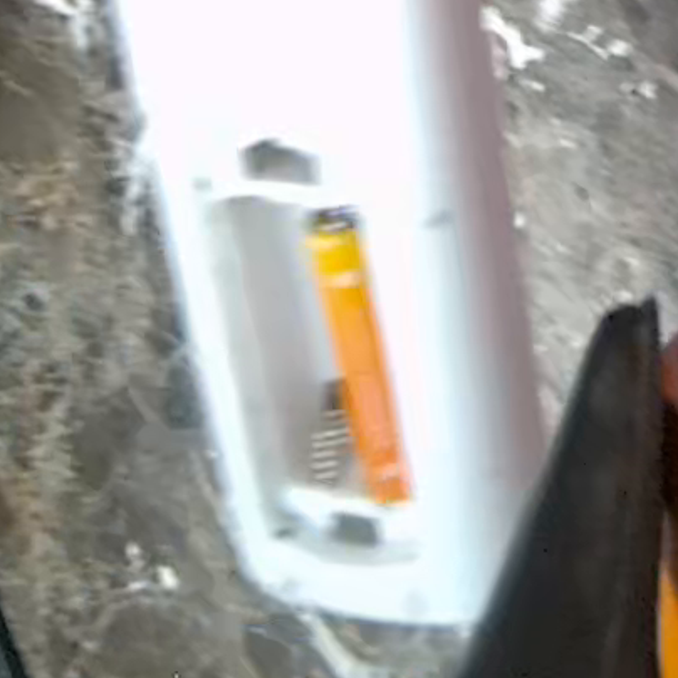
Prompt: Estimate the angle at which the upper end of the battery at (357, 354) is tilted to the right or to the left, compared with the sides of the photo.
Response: Left by 12°

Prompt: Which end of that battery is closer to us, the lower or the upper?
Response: Upper

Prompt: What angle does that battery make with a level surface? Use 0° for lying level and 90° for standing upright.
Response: 37°

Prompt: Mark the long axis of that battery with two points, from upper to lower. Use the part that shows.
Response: (327, 210) and (390, 509)

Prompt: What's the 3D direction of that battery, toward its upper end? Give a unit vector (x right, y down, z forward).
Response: (-0.22, -0.71, -0.67)

